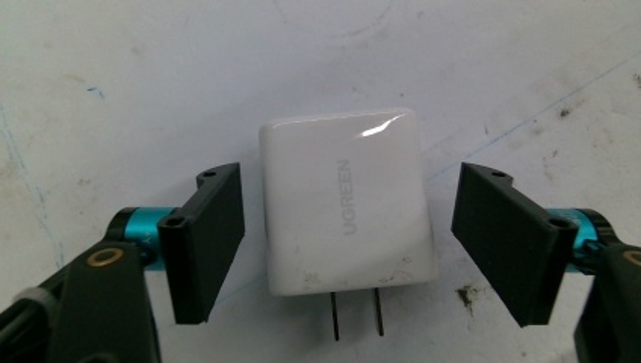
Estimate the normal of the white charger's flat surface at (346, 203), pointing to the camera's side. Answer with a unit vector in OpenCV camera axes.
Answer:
x=-0.01, y=-0.13, z=-0.99
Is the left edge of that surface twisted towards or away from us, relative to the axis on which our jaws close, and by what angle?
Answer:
1 degree away from us
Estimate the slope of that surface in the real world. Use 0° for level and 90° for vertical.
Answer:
2 degrees
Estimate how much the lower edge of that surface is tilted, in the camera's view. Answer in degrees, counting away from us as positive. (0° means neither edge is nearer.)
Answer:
-3
